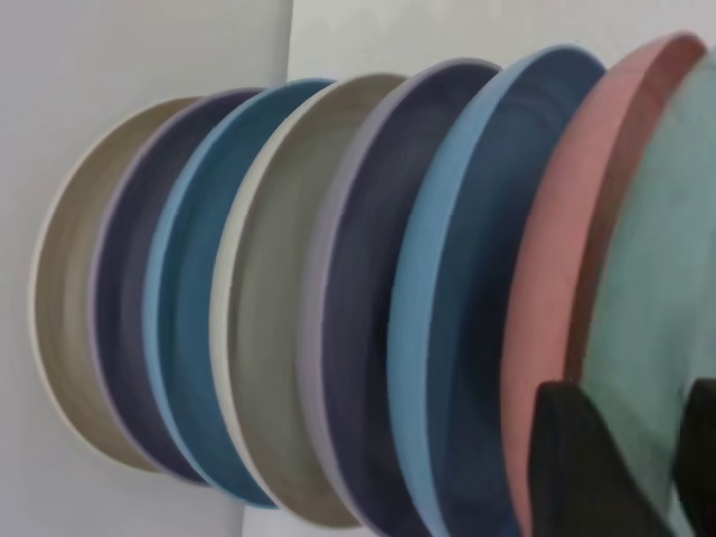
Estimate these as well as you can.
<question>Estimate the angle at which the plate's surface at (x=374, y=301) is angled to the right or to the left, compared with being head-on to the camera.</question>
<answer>50 degrees right.</answer>
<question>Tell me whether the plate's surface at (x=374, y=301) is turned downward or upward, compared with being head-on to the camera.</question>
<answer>Down.</answer>
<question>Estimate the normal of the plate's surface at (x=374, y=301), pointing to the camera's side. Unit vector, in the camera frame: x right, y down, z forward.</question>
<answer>(0.75, 0.08, -0.66)</answer>
